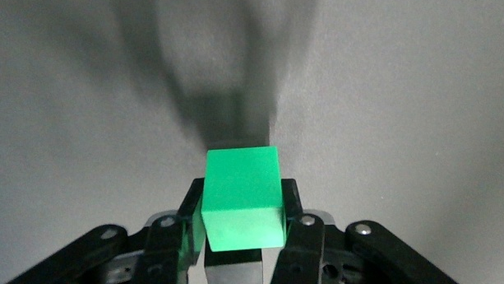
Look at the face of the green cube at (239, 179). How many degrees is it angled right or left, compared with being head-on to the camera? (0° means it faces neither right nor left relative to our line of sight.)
4° left
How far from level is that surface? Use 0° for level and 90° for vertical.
86°
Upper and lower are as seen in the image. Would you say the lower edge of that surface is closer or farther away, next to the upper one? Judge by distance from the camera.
closer
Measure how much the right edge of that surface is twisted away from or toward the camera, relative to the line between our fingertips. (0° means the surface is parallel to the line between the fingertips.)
1° away from the camera
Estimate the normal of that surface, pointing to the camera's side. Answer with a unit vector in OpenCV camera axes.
(-0.03, -0.68, -0.74)
